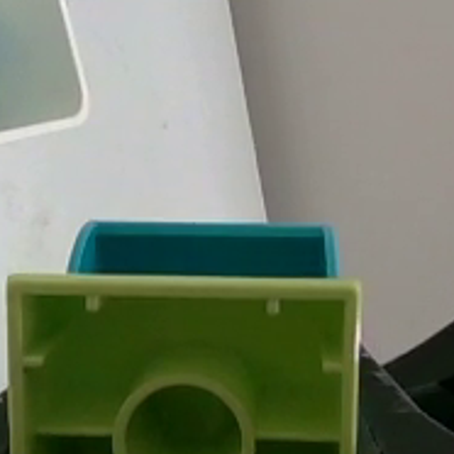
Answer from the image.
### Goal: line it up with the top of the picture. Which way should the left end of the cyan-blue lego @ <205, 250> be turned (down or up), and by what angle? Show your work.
Ends: left <69, 248>; right <338, 252>
Result: Turn it 1° down.

